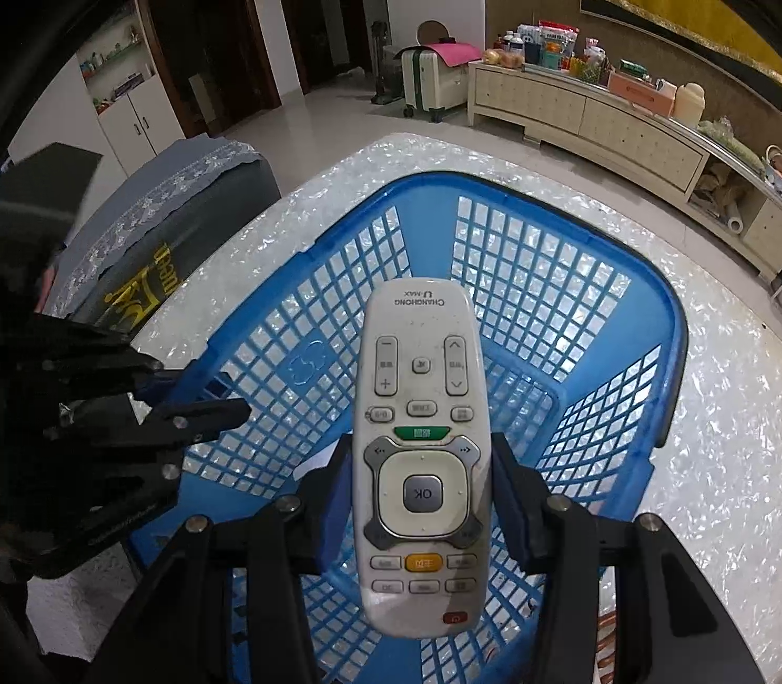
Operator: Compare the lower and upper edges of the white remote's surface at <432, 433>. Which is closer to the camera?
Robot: The lower edge.
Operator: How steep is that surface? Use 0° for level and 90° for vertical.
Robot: 8 deg.
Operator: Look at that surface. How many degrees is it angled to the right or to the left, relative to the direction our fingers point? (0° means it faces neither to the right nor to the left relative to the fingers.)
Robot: To the right by 3 deg.
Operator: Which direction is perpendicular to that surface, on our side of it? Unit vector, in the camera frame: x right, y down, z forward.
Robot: (-0.04, -0.42, -0.91)
